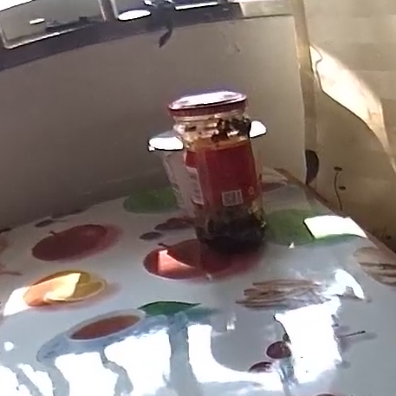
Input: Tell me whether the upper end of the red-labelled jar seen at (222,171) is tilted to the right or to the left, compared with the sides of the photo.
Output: Left.
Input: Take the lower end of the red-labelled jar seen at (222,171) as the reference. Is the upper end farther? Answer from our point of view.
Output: No.
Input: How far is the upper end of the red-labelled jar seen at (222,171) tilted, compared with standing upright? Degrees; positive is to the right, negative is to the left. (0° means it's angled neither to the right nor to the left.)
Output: 2
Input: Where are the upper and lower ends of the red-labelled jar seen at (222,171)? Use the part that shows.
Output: (208,91) and (233,252)
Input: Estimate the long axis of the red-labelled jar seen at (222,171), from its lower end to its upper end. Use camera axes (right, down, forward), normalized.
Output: x=-0.14, y=-0.94, z=-0.32
